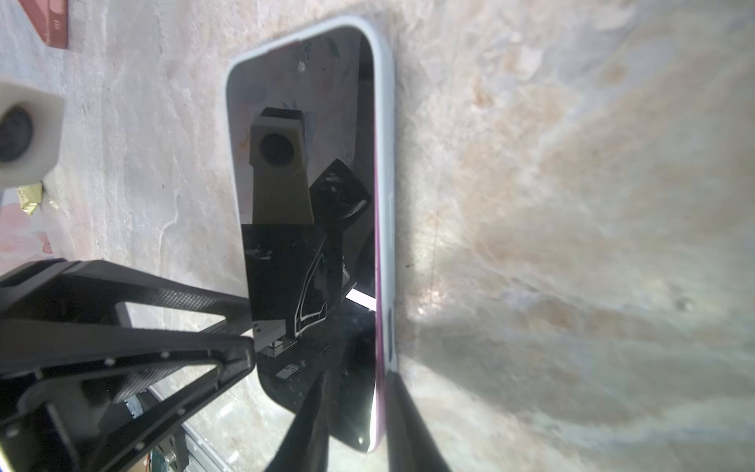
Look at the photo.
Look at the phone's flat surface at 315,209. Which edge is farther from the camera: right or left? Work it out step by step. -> Normal (right, down, forward): [-0.40, 0.17, -0.90]
Result: Left.
